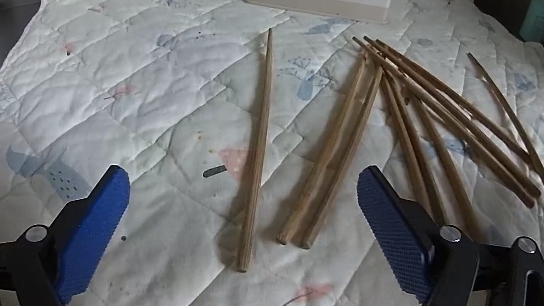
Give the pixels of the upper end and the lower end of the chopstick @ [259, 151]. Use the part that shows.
[273, 29] and [242, 271]

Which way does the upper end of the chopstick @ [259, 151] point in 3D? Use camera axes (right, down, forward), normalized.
(0.07, -0.77, 0.64)

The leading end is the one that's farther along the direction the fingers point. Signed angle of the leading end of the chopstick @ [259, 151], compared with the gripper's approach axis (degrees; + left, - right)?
-9

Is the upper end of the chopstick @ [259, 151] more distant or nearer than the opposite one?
More distant

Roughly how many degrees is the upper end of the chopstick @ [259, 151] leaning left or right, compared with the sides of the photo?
Right by 7°

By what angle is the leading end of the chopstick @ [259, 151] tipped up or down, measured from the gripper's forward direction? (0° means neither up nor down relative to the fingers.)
Up by 23°

